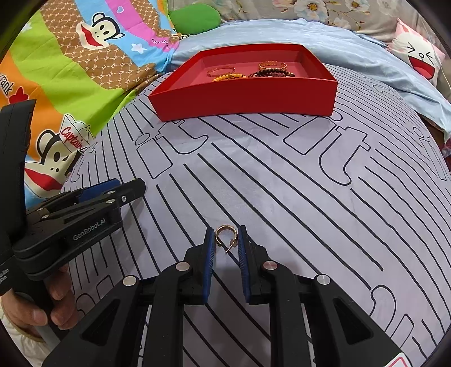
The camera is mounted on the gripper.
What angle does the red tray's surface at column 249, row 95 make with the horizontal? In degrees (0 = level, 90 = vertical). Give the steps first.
Normal (right, down, forward): [-0.18, 0.85, -0.50]
Up: [-0.20, -0.55, -0.81]
Result: 88°
